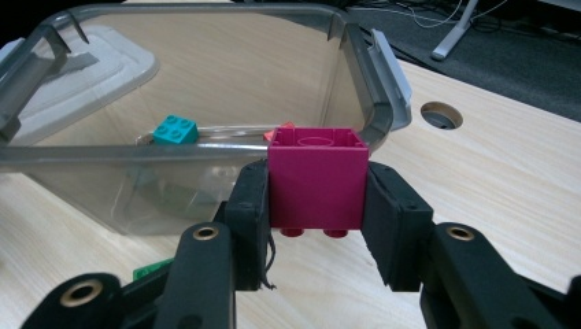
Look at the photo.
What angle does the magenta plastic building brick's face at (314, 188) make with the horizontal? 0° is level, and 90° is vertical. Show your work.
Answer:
Normal (right, down, forward): [-0.04, 0.30, -0.95]
Up: [0.03, -0.61, -0.79]
Result: 55 degrees
